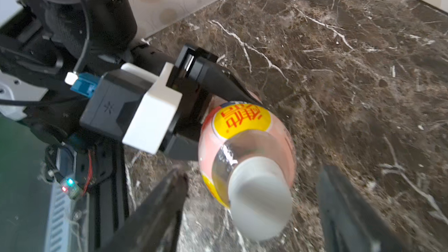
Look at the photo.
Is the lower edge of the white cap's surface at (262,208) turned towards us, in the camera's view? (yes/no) No.
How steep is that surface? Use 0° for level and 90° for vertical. 39°.
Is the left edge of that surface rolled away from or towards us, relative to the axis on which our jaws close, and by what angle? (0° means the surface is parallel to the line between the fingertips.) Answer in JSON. {"direction": "towards", "degrees": 2}
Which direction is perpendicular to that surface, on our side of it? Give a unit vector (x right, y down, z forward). [-0.09, 0.19, -0.98]
